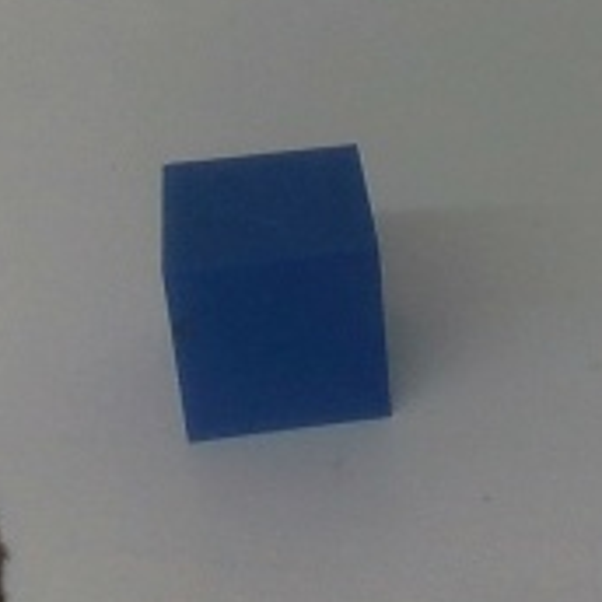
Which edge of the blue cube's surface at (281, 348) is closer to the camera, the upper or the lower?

The upper edge.

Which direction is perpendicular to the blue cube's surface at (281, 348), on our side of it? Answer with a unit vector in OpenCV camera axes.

[0.06, 0.64, -0.76]

